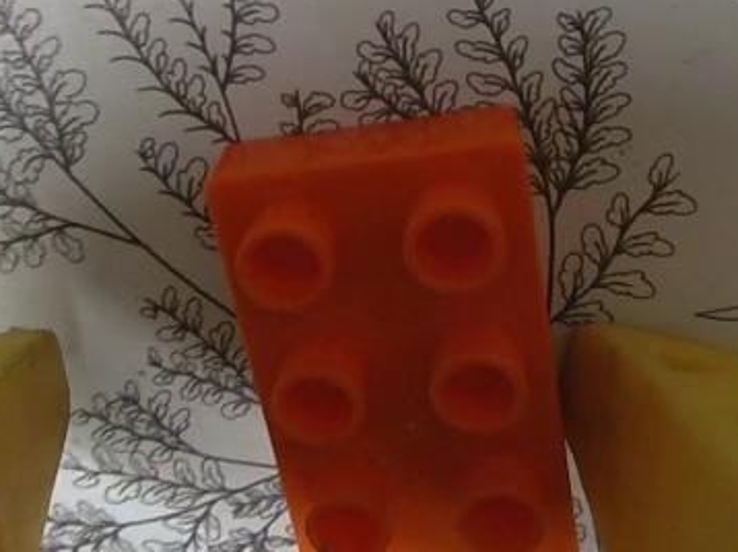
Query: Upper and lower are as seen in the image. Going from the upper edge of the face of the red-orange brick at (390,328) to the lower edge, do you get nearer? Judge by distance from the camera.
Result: Nope.
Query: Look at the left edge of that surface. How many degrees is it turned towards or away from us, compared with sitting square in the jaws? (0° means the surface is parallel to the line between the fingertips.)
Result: 6° away from us.
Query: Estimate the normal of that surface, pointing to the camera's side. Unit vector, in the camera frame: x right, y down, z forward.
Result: (-0.03, 0.50, -0.86)
